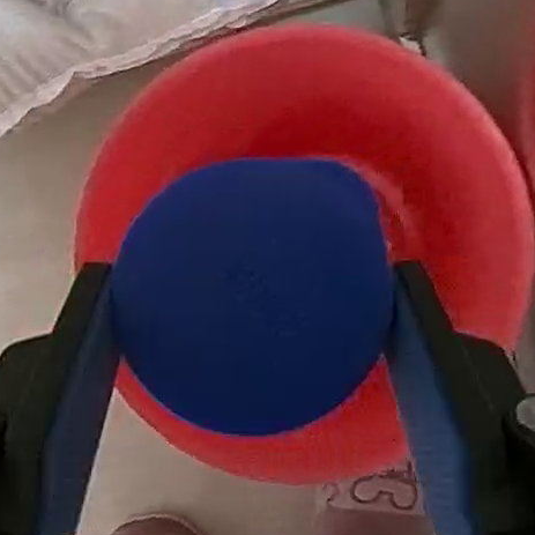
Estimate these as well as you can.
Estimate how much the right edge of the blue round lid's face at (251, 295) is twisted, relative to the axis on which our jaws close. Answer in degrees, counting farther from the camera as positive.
-4
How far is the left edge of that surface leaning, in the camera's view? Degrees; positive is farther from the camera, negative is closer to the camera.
4
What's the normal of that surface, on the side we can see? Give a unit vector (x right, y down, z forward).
(-0.05, -0.03, -1.00)
